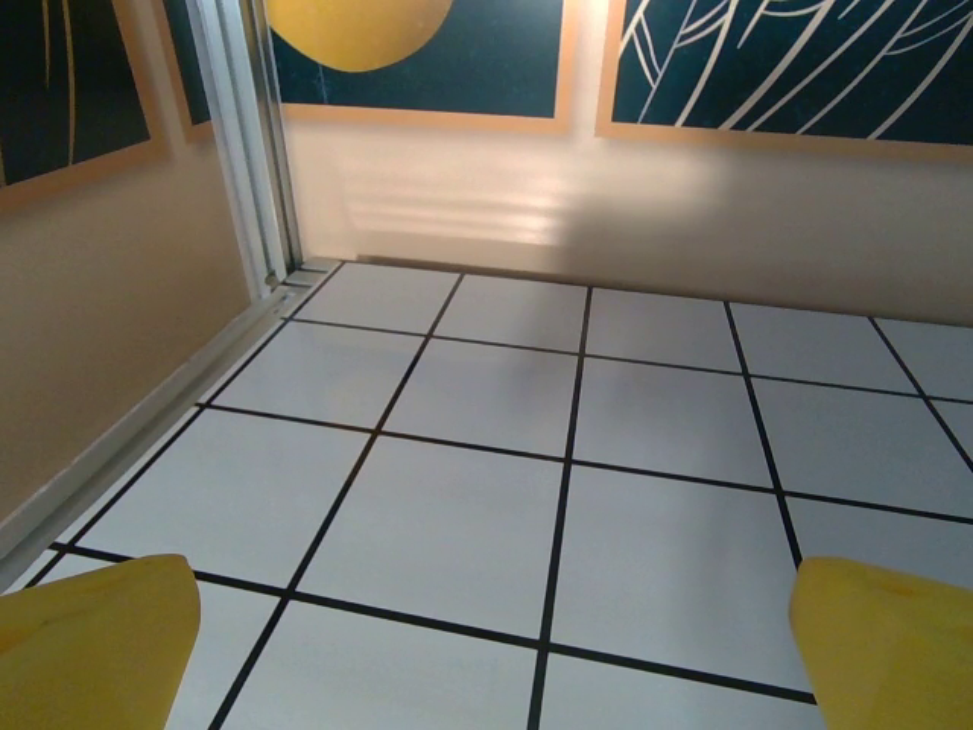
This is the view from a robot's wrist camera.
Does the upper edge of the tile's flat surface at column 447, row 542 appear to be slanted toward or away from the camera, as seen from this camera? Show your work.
Normal (right, down, forward): (0.02, -0.84, -0.55)
Result: Away
